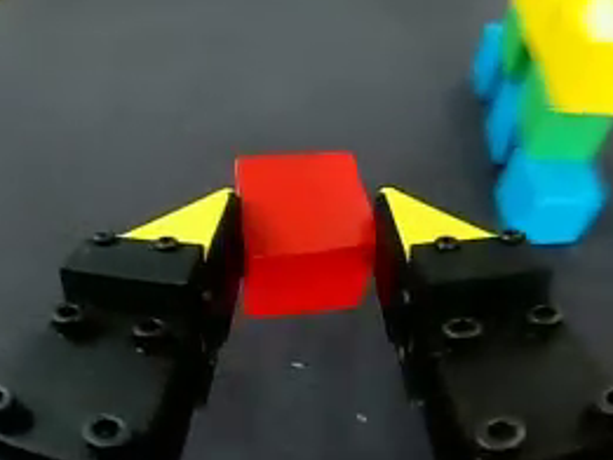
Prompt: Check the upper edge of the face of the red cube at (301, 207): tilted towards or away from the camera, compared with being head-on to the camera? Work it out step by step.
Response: Normal (right, down, forward): x=-0.01, y=-0.63, z=-0.77
Result: Away

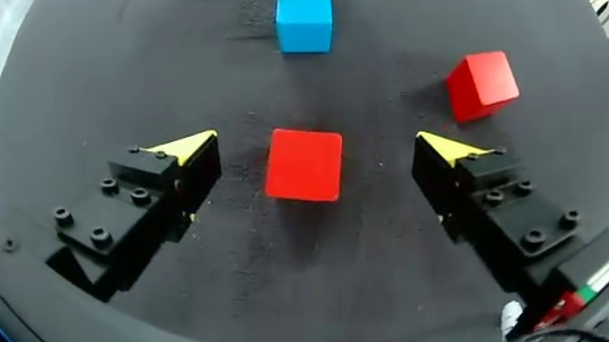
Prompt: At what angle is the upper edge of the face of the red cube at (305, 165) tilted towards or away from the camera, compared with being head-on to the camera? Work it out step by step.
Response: Normal (right, down, forward): x=-0.03, y=-0.11, z=-0.99
Result: 7 deg away

